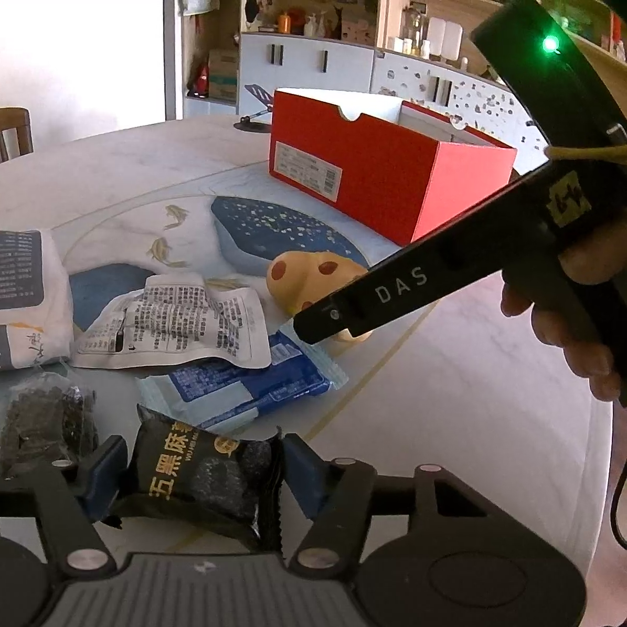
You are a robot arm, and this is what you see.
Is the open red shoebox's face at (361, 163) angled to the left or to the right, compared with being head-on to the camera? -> left
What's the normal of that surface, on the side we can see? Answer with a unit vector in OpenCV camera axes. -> [-0.70, 0.33, -0.64]
